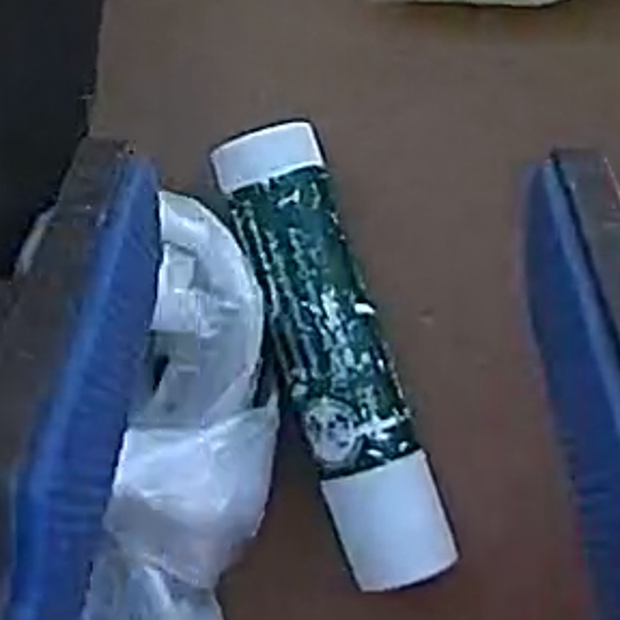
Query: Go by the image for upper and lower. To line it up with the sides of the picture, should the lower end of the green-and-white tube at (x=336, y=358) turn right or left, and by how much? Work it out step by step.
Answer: Ends: lower (x=412, y=586); upper (x=263, y=127)
Result: turn it 18° left
